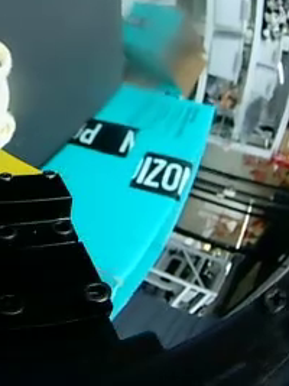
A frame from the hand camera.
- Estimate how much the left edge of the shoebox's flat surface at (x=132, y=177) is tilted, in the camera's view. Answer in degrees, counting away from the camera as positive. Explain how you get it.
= Normal (right, down, forward): [0.12, -0.61, -0.78]
Result: -7
